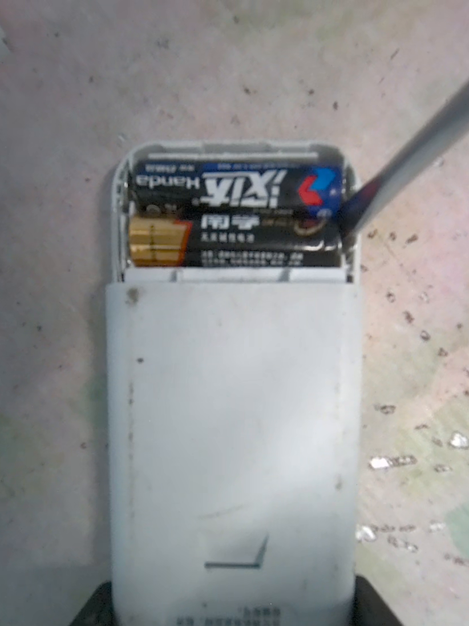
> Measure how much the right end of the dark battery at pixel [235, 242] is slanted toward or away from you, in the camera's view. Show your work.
Ends: right [343, 243]; left [128, 241]
Axis, left to right (right, down, forward): (1.00, 0.01, -0.02)
Result: 1° toward me.
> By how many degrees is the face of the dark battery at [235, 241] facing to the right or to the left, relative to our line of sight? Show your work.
Normal (right, down, forward): (-0.02, -0.05, -1.00)
Result: 1° to the left.
